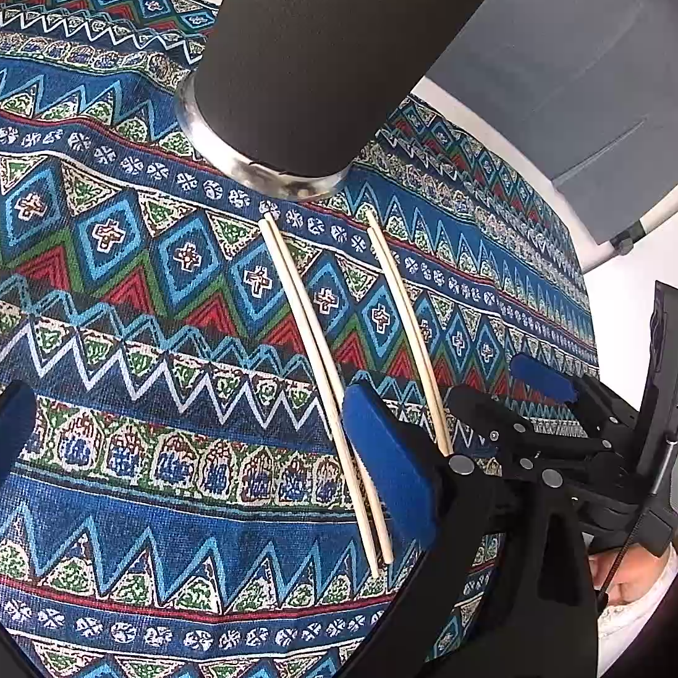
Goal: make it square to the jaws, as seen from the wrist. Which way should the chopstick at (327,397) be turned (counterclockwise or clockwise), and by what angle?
turn it 20 degrees clockwise
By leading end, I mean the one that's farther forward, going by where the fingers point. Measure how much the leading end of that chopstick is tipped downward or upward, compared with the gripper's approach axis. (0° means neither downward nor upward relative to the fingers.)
57 degrees upward
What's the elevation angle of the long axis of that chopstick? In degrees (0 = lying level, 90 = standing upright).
1 degree
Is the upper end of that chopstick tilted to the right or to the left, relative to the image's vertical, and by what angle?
18 degrees to the left
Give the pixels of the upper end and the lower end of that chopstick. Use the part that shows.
(261,218) and (375,577)
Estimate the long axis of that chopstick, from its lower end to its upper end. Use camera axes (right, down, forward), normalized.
x=-0.35, y=-0.94, z=0.01
